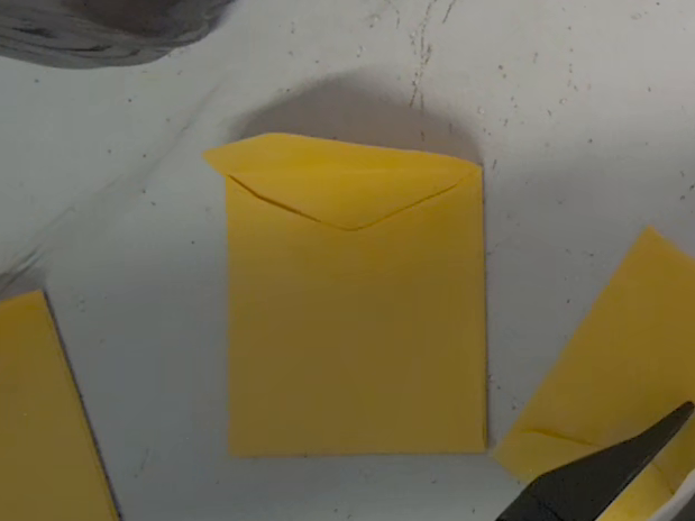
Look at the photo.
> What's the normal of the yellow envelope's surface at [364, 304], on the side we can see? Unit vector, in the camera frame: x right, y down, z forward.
[-0.63, 0.11, -0.77]
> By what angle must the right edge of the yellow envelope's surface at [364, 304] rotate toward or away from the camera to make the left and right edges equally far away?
Turn it 39 degrees away from the camera.
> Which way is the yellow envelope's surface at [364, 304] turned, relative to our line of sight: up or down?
Down.
